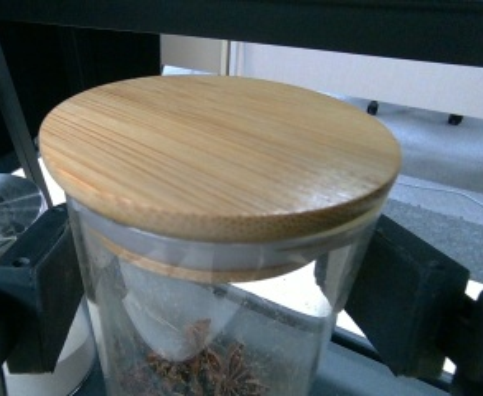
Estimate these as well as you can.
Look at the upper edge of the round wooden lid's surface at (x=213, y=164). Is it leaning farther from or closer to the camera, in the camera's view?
Farther.
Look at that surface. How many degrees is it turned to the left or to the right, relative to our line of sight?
7 degrees right.
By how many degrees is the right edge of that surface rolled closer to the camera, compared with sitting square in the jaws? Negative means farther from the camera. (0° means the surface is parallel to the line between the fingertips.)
0
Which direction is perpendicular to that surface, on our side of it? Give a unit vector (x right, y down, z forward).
(0.11, -0.80, -0.59)
